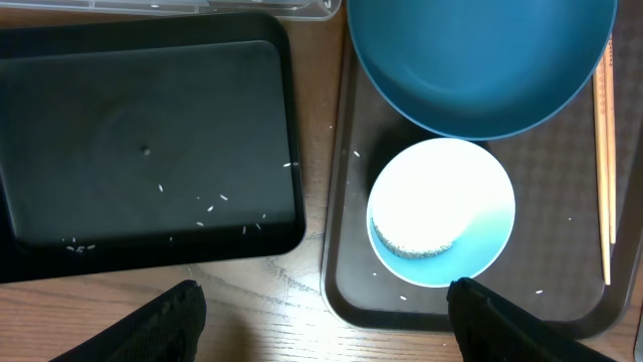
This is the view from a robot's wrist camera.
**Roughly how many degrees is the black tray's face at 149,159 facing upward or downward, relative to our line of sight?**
Downward by 5 degrees

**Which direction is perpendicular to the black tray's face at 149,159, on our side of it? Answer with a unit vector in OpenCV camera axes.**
[0.04, 0.14, -0.99]

